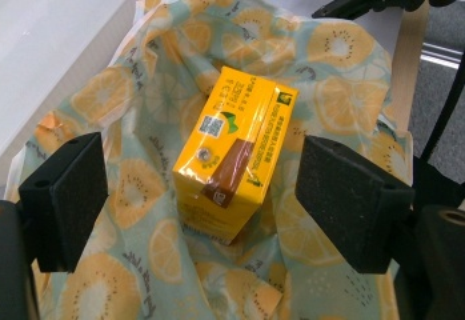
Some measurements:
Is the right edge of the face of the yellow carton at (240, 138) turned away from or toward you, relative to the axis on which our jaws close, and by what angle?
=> 0°
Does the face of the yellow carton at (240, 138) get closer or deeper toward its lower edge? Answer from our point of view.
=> closer
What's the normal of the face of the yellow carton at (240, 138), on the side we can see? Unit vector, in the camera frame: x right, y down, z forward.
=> [0.16, -0.40, -0.90]
